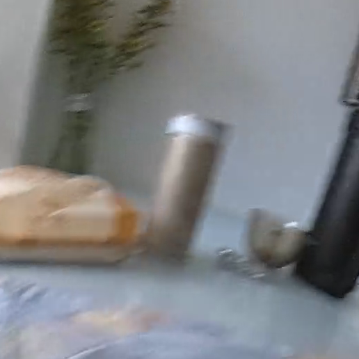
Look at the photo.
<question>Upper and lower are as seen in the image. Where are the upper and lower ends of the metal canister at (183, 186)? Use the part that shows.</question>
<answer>(200, 116) and (165, 257)</answer>
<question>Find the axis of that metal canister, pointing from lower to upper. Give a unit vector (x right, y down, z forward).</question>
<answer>(0.23, -0.97, -0.09)</answer>
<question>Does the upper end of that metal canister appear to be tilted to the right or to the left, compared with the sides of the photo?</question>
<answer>Right</answer>
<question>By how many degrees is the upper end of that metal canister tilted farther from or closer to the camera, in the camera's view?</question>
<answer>Closer by 6 degrees</answer>
